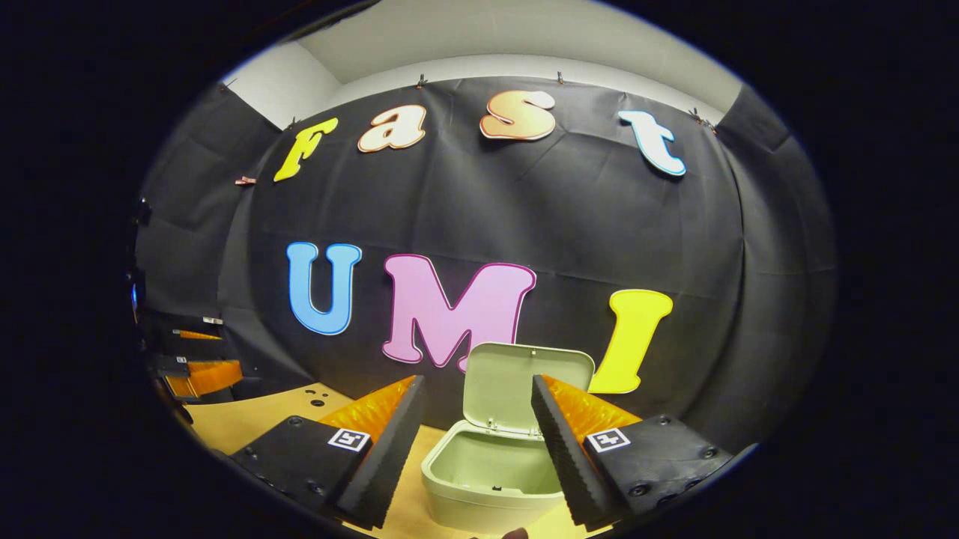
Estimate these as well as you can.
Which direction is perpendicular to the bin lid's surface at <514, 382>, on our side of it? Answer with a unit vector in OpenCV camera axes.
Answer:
[-0.26, -0.04, -0.97]
